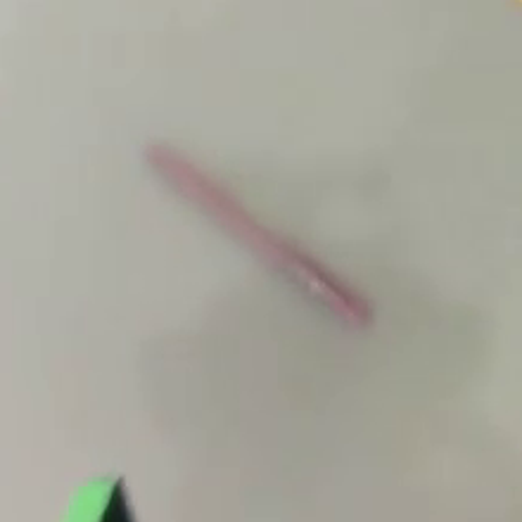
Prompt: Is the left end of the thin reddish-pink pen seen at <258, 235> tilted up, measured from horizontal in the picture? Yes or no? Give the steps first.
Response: Ends: left <147, 148>; right <369, 321>
Result: Yes

